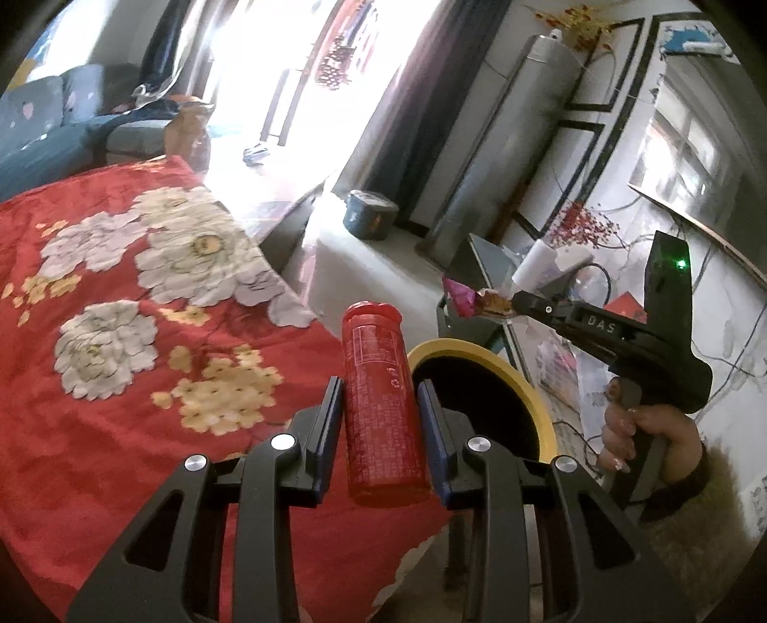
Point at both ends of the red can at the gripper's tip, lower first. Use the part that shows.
(391, 508) and (368, 301)
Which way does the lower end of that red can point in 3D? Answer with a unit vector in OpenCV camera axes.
[0.10, 0.70, -0.71]
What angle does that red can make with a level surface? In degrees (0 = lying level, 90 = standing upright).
2°
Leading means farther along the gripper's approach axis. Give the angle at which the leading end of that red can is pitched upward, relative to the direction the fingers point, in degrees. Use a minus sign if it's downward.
30
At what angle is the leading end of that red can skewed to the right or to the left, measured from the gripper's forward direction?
6° left
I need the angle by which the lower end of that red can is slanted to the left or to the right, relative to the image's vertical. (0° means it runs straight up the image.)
6° right
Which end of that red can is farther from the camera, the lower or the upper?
upper
